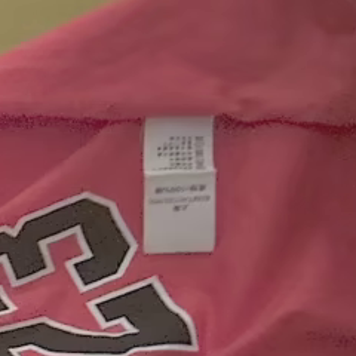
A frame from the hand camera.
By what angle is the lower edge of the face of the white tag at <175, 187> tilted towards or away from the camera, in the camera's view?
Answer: Towards by 12 degrees
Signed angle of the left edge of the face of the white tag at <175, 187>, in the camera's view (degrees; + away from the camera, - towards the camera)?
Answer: -6
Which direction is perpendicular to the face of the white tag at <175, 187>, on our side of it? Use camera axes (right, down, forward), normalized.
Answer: [0.11, -0.21, -0.97]
